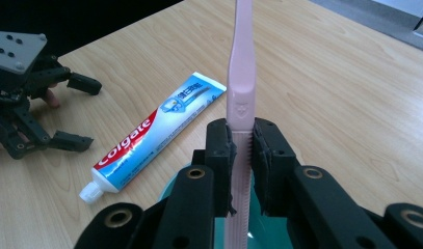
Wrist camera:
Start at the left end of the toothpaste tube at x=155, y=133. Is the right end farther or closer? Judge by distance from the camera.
farther
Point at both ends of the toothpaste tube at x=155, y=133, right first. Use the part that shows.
x=214, y=75 and x=85, y=201
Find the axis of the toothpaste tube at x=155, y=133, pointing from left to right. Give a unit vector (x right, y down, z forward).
[0.58, -0.67, 0.47]
